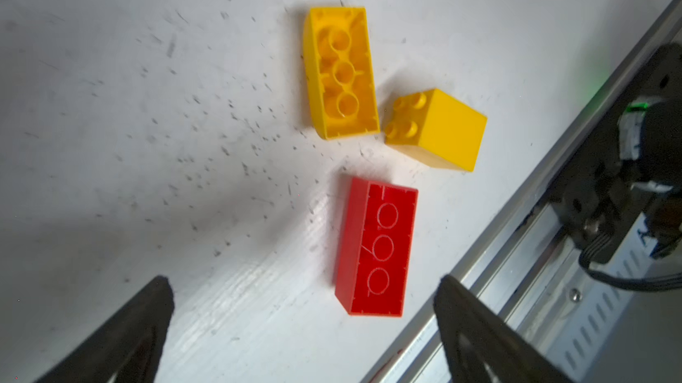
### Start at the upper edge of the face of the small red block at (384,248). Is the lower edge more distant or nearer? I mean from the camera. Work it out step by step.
Normal (right, down, forward): (0.30, 0.12, -0.95)
Result: more distant

